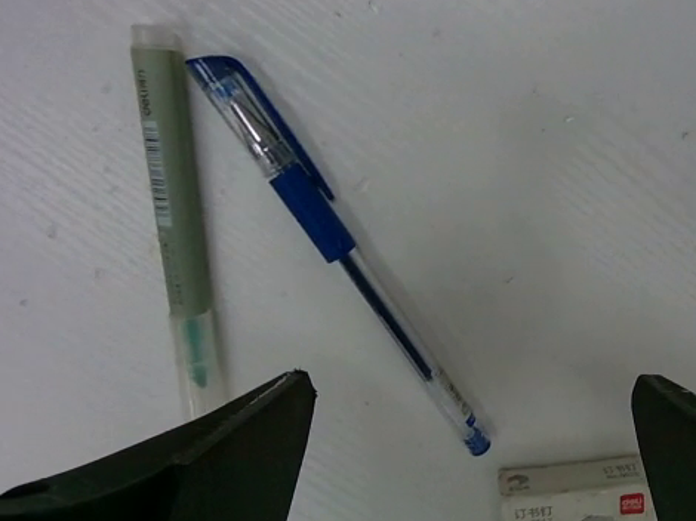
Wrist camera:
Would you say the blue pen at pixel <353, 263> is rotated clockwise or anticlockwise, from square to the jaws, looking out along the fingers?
anticlockwise
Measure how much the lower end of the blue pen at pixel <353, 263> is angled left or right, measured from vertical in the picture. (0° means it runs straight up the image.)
right by 35 degrees
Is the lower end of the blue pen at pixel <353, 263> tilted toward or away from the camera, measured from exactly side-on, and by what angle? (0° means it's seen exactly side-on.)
away by 15 degrees
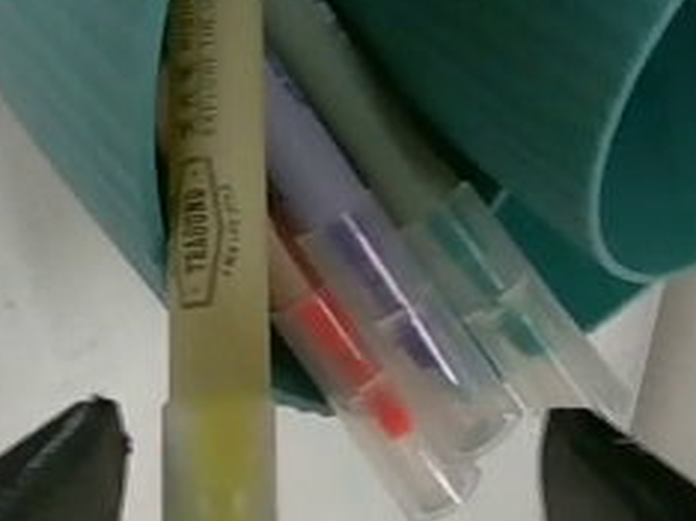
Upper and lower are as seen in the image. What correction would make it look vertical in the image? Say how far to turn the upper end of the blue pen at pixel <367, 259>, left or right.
turn it right by 33 degrees
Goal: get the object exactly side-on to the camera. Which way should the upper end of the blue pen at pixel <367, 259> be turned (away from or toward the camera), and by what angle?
turn it away from the camera by 1 degree
